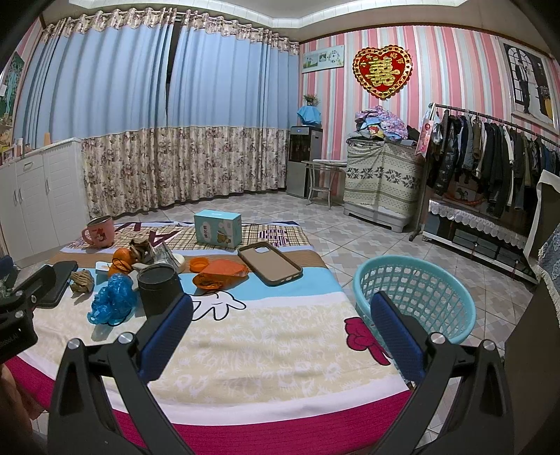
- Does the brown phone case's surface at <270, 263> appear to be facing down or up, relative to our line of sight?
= up
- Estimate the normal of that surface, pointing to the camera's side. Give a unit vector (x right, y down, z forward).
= [0.02, -0.94, -0.35]
